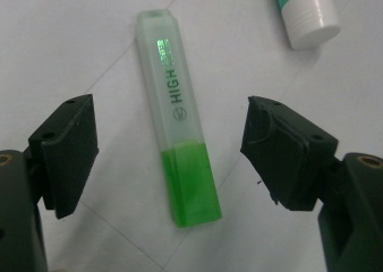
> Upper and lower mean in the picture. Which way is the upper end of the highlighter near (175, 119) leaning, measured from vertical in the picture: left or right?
left
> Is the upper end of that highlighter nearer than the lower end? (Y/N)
N
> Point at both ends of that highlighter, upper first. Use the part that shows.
(150, 10) and (199, 224)
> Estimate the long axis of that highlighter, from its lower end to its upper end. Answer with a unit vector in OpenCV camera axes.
x=-0.22, y=-0.97, z=0.13
